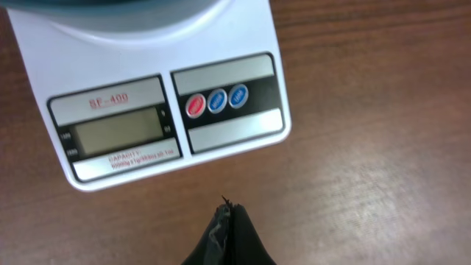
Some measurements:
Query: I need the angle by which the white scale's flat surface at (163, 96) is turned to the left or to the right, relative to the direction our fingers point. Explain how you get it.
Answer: Normal (right, down, forward): x=0.18, y=0.16, z=-0.97
Fingers: x=0.01, y=-0.44, z=0.90
Result: Right by 11°.
